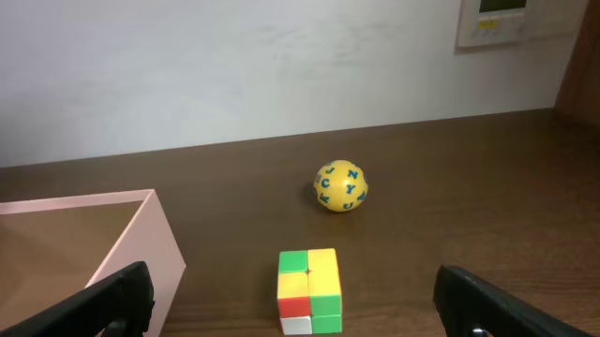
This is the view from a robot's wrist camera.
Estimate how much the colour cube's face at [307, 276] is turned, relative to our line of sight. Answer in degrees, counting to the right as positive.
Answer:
-6
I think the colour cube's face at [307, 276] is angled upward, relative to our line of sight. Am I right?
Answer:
Yes
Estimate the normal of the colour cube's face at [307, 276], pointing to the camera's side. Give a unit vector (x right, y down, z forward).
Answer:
(-0.09, -0.86, -0.49)
